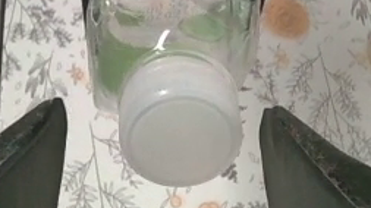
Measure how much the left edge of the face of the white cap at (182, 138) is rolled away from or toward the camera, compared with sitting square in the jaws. 6 degrees toward
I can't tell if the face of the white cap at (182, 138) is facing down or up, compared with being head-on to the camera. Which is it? down
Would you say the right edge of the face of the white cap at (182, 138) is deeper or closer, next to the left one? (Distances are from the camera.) deeper
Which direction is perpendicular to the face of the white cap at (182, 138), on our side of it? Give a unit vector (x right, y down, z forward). x=0.12, y=0.54, z=-0.83
